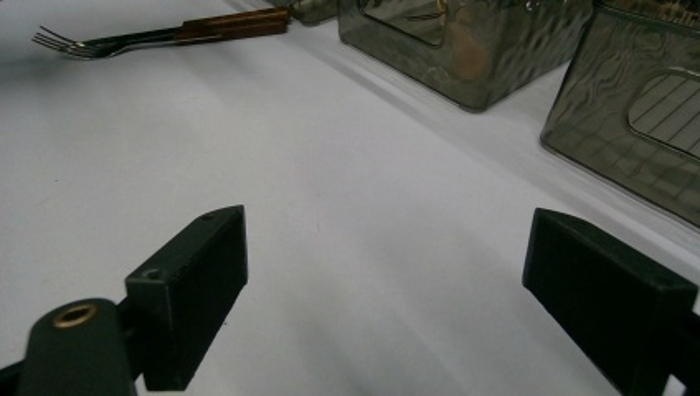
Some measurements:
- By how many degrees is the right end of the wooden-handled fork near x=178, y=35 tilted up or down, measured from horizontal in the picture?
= up by 8 degrees
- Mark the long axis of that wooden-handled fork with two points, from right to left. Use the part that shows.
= x=290, y=19 and x=39, y=54
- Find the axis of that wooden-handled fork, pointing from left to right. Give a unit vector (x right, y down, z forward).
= x=0.99, y=-0.16, z=0.04
